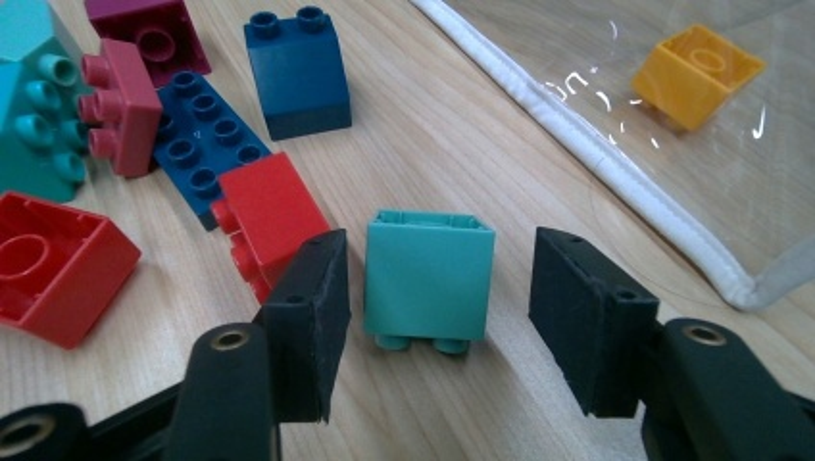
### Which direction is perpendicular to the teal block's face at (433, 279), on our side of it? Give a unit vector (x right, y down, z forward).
x=-0.02, y=0.15, z=-0.99

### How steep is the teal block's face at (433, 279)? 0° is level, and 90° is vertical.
41°.

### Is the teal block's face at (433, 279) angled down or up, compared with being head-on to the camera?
Down.

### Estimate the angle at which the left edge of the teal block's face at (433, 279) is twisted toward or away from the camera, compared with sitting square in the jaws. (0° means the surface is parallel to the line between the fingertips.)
2° away from the camera.

